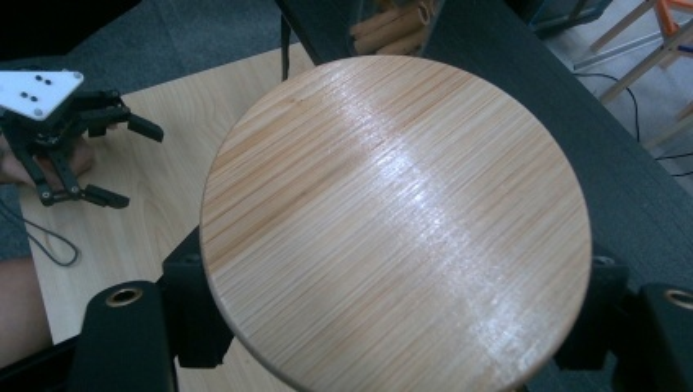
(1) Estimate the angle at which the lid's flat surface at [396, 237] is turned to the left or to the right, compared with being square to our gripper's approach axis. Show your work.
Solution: Normal (right, down, forward): [0.04, -0.40, -0.92]
Fingers: [-0.01, -0.29, 0.96]
Result: Right by 2°.
